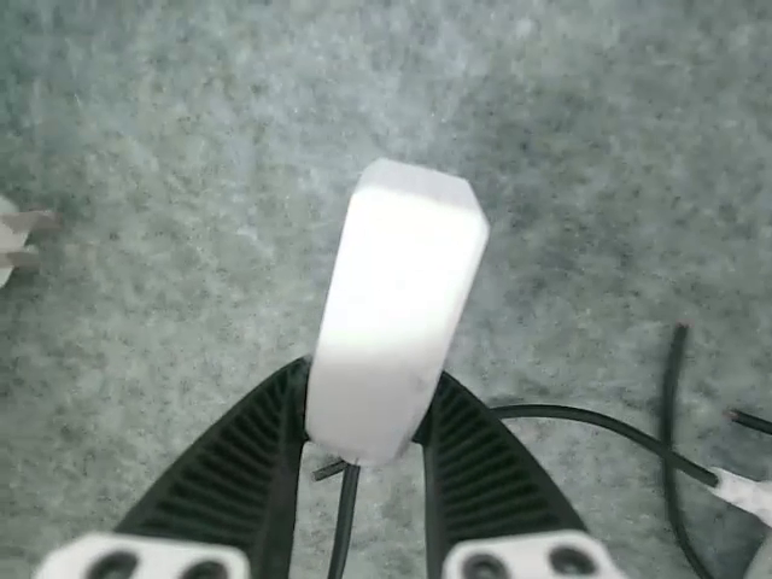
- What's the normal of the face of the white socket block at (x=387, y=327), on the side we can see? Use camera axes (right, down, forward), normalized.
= [-0.10, 0.37, -0.92]
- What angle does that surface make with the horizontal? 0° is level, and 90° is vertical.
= 9°
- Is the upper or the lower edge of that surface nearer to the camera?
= upper
